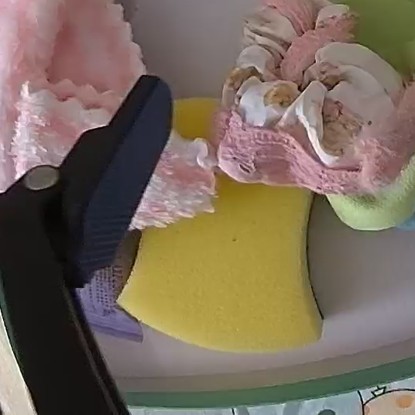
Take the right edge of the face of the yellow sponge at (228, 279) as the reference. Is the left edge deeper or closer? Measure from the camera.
deeper

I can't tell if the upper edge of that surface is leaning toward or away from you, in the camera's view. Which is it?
toward me

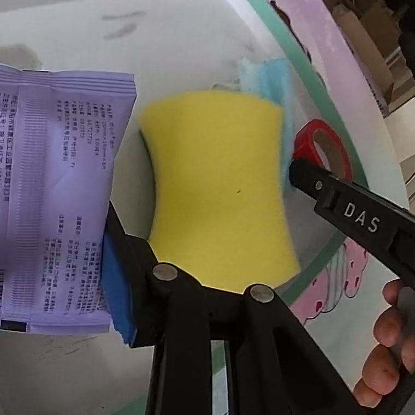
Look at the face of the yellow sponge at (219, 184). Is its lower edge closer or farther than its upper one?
closer

